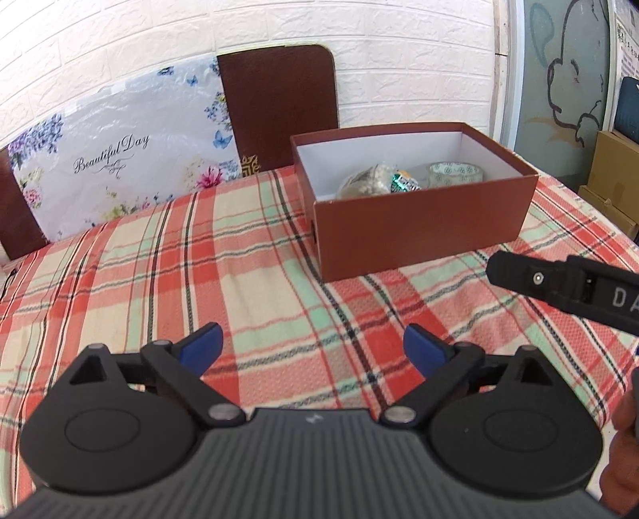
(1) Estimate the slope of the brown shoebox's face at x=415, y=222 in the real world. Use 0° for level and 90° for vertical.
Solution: 86°
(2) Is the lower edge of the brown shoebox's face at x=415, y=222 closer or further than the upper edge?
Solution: Further
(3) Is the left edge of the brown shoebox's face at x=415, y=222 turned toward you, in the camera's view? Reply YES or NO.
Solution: YES
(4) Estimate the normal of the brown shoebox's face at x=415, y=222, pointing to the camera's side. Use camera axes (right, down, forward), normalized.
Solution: (0.19, 0.70, -0.69)
